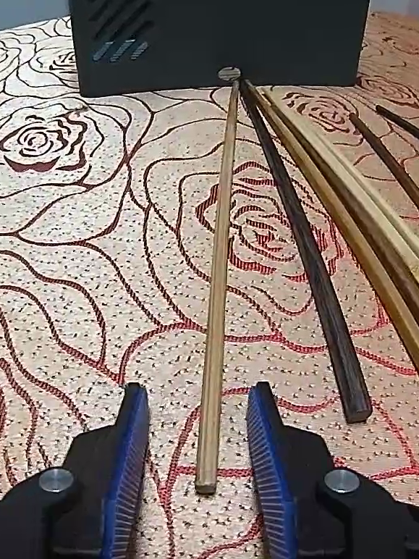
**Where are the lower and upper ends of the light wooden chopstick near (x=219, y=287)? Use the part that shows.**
(x=202, y=494) and (x=231, y=79)

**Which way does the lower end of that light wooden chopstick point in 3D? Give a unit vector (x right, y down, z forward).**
[-0.07, 0.72, -0.69]

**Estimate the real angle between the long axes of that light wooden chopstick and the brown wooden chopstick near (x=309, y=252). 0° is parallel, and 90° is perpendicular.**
9°

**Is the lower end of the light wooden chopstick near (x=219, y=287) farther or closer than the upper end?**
closer

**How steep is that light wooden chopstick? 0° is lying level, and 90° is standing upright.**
1°

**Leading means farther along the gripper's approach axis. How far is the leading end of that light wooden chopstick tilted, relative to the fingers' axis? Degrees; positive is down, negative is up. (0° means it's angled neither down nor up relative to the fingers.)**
-32

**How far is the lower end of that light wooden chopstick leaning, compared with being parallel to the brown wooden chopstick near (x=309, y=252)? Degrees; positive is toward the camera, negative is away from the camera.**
2

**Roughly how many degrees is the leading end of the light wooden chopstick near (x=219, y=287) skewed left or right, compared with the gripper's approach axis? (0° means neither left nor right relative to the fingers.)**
7° right

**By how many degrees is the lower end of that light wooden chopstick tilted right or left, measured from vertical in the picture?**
4° left

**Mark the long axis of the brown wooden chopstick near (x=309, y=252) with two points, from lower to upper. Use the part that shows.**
(x=362, y=421) and (x=243, y=88)

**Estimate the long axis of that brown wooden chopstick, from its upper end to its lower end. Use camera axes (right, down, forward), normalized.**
[0.10, 0.73, -0.68]

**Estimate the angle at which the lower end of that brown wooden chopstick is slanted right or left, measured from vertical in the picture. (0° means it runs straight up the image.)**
20° right

